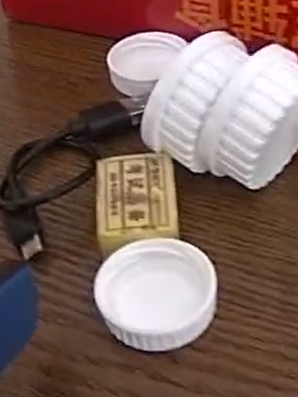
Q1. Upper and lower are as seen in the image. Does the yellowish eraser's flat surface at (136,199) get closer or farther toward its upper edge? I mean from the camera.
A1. farther

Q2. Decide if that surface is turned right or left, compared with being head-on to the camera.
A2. left

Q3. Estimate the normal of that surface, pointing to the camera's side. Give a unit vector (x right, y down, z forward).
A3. (-0.11, -0.69, -0.72)

